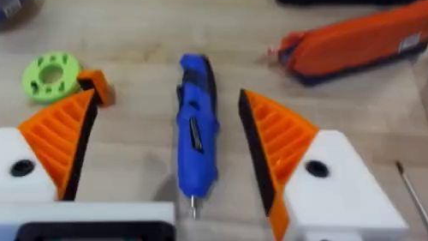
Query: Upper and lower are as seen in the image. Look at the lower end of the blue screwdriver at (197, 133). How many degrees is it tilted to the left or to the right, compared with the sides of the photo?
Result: 1° left
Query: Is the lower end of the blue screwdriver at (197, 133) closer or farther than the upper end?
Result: closer
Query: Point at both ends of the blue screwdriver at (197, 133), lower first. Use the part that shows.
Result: (195, 218) and (198, 54)
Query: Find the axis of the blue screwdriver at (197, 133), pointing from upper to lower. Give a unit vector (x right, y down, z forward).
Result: x=0.00, y=0.91, z=-0.41
